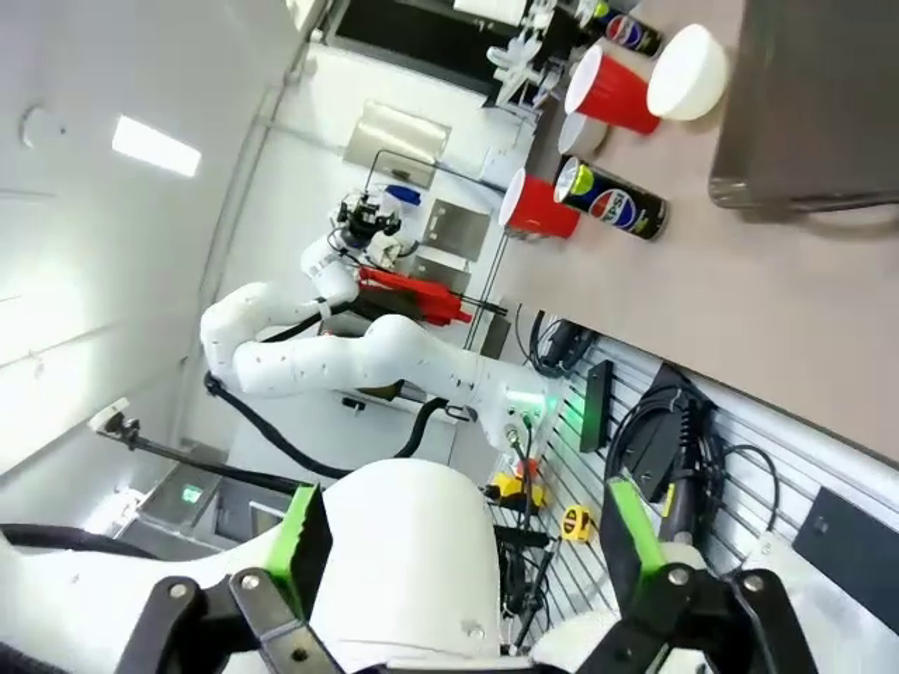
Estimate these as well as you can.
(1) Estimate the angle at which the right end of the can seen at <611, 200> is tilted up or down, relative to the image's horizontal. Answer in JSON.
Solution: {"direction": "down", "degrees": 24}
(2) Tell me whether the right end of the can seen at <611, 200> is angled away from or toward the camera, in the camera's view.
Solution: away
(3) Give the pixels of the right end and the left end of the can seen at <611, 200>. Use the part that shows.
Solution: <663, 225> and <558, 177>
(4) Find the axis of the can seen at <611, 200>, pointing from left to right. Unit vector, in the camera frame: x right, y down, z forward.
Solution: x=0.94, y=0.29, z=0.19
